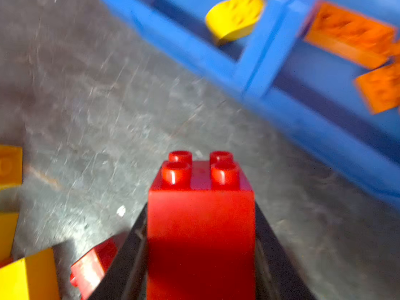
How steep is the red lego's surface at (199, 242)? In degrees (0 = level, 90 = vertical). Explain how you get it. Normal (right, down, forward): x=0.00, y=0.23, z=-0.97
Up: x=-0.08, y=-0.07, z=-0.99
Result: 18 deg
